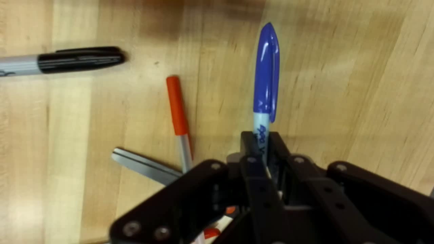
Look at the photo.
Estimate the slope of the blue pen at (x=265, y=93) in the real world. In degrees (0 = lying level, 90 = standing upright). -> 6°.
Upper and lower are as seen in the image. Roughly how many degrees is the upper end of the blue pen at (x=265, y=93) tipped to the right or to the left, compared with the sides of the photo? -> 4° to the right.
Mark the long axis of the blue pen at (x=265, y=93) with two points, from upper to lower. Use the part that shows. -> (x=270, y=22) and (x=260, y=160)
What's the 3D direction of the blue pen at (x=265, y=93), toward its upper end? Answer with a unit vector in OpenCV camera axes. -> (0.04, -0.98, -0.19)
